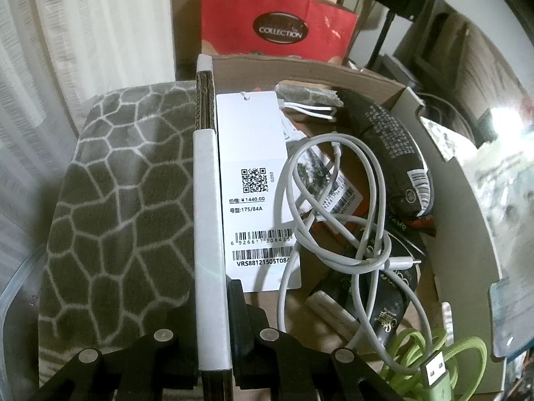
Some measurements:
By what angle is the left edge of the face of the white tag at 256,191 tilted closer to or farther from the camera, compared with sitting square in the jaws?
10° farther from the camera.
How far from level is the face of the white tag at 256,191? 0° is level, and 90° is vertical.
19°.
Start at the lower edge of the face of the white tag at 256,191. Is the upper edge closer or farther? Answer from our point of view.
Farther.
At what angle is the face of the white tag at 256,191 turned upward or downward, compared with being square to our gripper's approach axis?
22° upward.
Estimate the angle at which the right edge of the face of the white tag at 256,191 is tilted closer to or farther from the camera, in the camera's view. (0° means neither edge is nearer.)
0°.
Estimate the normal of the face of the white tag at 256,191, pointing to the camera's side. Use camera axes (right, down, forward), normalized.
[0.05, -0.23, -0.97]
